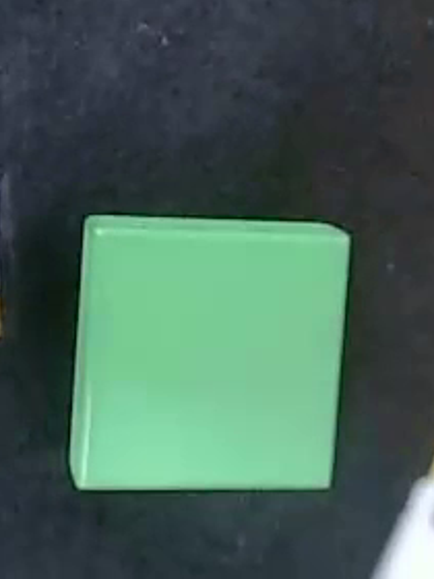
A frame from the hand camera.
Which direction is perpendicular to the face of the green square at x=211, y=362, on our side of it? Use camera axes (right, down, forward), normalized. x=0.16, y=0.28, z=-0.95
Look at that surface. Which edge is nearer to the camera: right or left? Left.
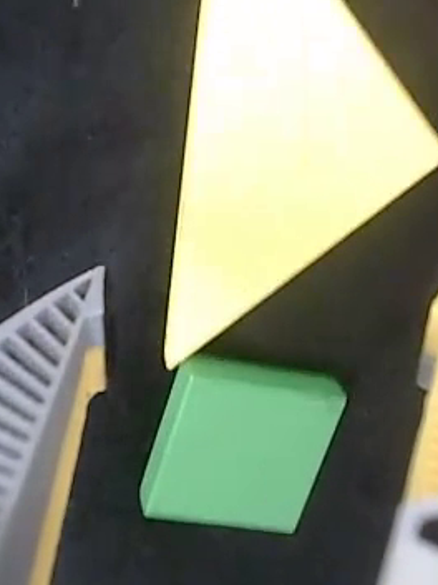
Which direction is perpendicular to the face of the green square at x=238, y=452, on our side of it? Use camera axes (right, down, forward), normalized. x=0.14, y=0.44, z=-0.89
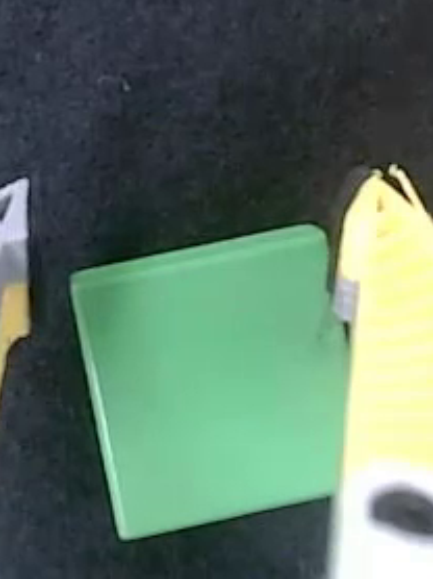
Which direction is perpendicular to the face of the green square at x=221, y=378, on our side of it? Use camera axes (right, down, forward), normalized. x=0.04, y=0.21, z=-0.98
